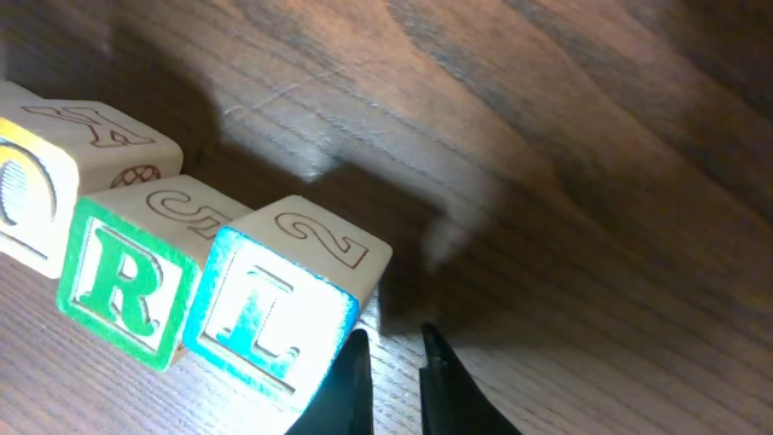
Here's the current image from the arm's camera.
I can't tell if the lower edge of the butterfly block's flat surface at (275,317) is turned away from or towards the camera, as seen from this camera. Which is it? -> Away.
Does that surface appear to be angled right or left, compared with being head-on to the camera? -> Left.
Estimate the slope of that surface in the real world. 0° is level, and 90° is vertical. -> 3°.
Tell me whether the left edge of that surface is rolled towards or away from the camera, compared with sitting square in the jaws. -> Away.
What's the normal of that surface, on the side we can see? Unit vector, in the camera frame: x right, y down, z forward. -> (-0.17, 0.21, -0.96)
